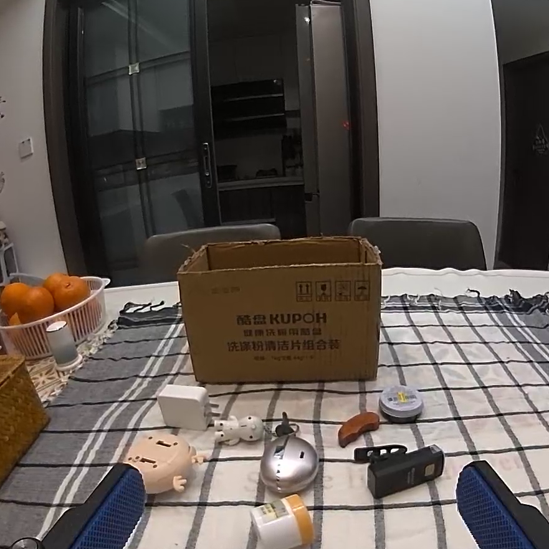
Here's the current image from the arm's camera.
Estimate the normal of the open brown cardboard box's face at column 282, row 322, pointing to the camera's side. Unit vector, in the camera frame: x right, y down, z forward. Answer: [-0.11, 0.33, -0.94]
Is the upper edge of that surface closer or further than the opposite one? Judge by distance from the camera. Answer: closer
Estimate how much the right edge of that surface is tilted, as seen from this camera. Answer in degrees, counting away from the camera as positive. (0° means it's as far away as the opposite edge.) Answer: -6
